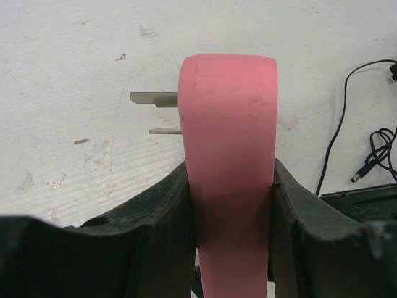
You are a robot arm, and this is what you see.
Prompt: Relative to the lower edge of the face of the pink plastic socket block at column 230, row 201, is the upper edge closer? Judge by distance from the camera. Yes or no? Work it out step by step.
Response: Normal (right, down, forward): [-0.11, 0.58, -0.81]
Result: yes

